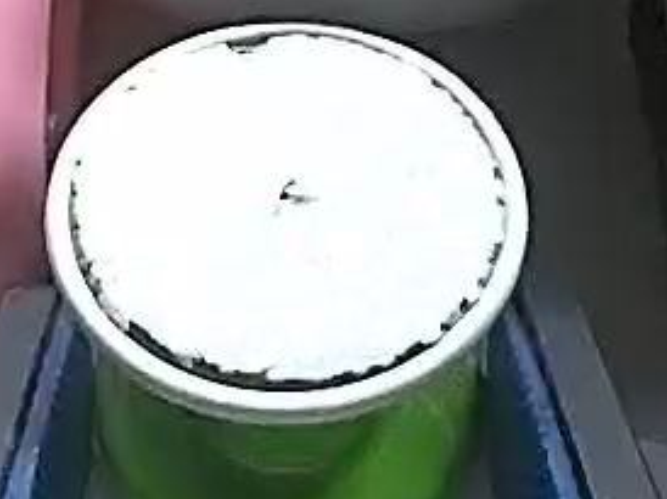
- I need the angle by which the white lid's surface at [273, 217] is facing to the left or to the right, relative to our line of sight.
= 3 deg left
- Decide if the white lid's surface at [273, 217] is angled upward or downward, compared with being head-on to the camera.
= up
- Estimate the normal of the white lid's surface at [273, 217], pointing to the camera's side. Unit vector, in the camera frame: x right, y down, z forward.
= x=-0.01, y=-0.45, z=-0.89
